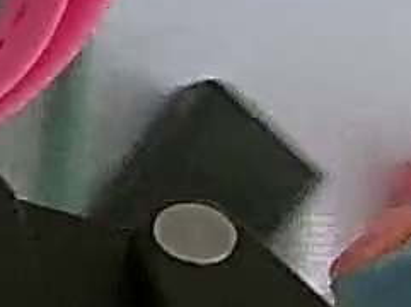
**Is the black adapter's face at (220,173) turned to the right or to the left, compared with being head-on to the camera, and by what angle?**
right by 23 deg

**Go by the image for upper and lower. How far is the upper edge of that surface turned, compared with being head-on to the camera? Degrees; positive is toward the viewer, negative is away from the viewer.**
-1

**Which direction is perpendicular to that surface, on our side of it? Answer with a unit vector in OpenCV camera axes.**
(0.38, -0.03, -0.92)

